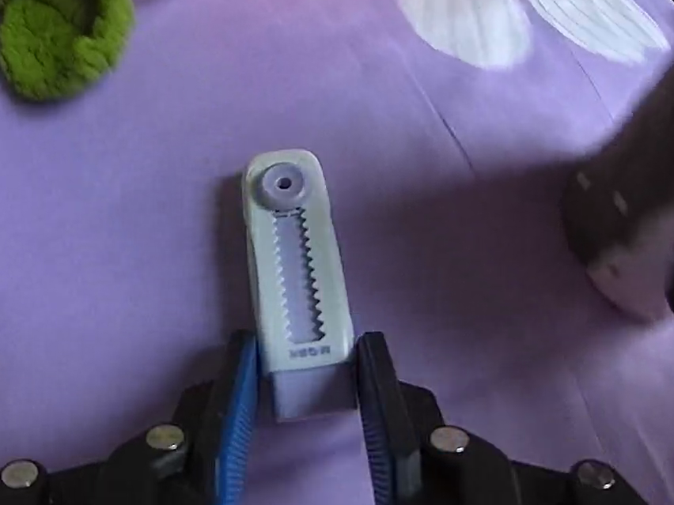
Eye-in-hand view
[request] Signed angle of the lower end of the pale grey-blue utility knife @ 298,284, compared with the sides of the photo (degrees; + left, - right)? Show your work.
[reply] Ends: lower 314,418; upper 284,149
Result: -6
